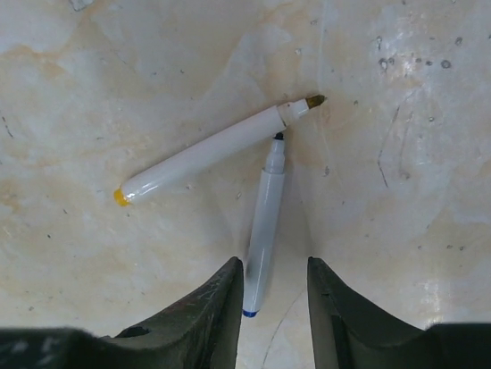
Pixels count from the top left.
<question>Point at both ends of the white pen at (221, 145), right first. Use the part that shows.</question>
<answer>(324, 95) and (114, 198)</answer>
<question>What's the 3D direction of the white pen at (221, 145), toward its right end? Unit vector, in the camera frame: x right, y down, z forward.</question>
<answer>(0.87, -0.39, -0.31)</answer>
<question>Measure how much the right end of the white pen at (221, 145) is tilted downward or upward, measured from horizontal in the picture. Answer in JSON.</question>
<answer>{"direction": "up", "degrees": 26}</answer>
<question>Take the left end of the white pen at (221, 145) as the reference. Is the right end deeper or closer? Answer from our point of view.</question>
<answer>Closer</answer>
